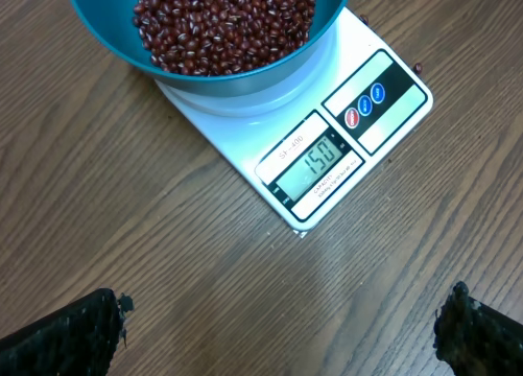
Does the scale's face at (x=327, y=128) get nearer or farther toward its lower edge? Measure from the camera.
Nearer
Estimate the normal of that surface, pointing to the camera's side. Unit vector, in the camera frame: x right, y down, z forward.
[-0.02, -0.09, -1.00]
